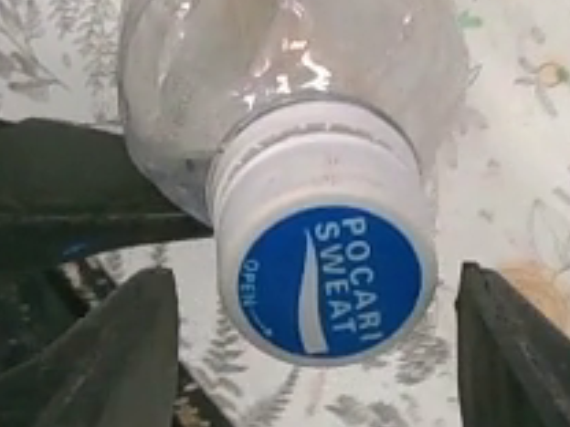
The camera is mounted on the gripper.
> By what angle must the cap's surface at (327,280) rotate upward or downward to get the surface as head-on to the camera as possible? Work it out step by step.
Normal (right, down, forward): [-0.01, 0.48, -0.88]
Result: Turn it 32° up.
